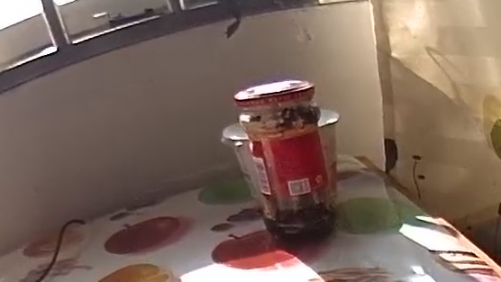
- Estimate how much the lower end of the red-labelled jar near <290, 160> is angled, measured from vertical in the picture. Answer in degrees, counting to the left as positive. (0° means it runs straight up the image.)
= -11
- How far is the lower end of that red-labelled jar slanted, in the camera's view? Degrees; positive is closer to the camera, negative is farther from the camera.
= -16
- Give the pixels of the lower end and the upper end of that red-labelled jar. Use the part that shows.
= <305, 240> and <273, 82>
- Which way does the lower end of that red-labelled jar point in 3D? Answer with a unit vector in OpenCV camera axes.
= [0.20, 0.95, 0.23]
